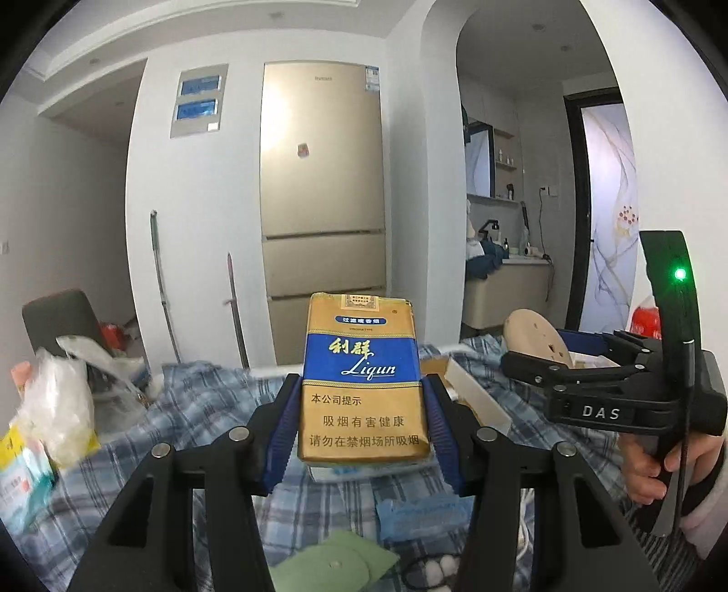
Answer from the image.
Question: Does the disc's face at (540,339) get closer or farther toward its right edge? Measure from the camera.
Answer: farther

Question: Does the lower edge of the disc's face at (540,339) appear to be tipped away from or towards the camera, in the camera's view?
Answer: towards the camera

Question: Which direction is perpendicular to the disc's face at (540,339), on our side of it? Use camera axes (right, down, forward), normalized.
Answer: x=0.35, y=-0.63, z=-0.69

